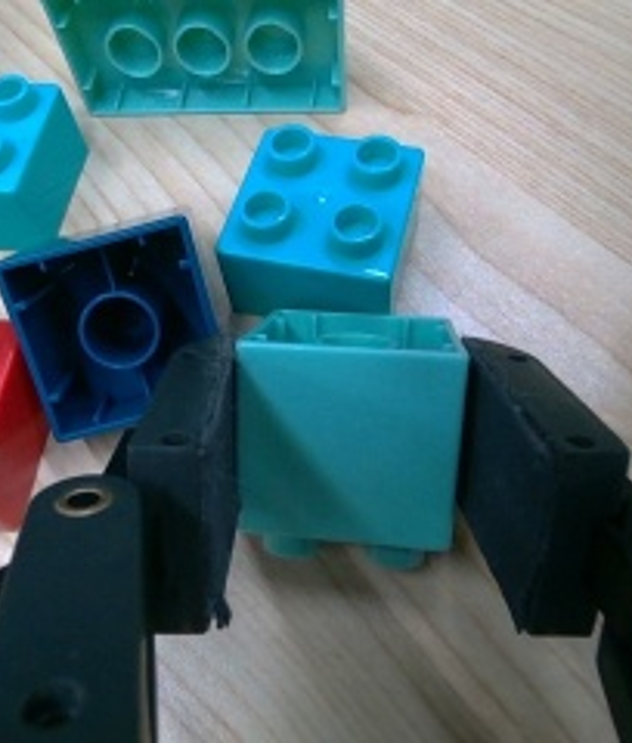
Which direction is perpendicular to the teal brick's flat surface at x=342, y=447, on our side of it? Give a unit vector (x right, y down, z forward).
[-0.09, 0.25, -0.96]
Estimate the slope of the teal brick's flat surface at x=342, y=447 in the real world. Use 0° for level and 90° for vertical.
43°
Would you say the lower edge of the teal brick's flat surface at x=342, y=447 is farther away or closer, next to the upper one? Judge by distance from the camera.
farther away
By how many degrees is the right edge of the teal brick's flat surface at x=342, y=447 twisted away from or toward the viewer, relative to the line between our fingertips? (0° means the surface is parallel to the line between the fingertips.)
toward the viewer by 7°
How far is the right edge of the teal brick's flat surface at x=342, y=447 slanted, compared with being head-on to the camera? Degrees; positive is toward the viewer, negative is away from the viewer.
3
